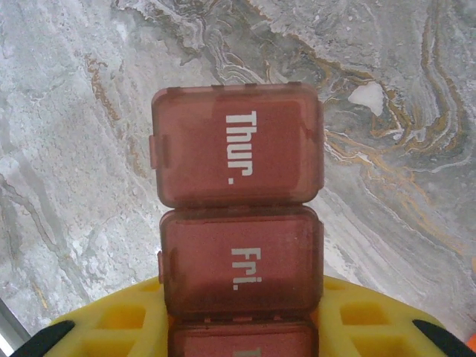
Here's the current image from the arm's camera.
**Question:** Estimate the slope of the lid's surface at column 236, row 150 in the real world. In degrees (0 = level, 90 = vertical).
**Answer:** 21 deg.

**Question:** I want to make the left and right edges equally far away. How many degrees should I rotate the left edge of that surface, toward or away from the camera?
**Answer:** Turn it toward the camera by 1 deg.

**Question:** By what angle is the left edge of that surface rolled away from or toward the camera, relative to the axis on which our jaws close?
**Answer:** Away from the camera by 1 deg.

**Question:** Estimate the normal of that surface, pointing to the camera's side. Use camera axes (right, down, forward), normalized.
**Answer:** (-0.02, 0.11, -0.99)

